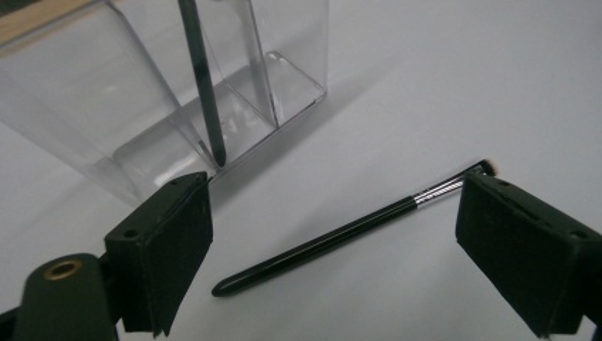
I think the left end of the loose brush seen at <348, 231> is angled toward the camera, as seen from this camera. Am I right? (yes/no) yes
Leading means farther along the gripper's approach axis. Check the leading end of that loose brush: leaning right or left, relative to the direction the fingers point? right
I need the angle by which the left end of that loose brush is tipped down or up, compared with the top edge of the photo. down by 24 deg
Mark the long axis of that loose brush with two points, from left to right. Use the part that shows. <212, 293> and <491, 166>
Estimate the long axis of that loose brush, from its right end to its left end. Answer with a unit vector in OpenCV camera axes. (-0.91, 0.37, -0.15)
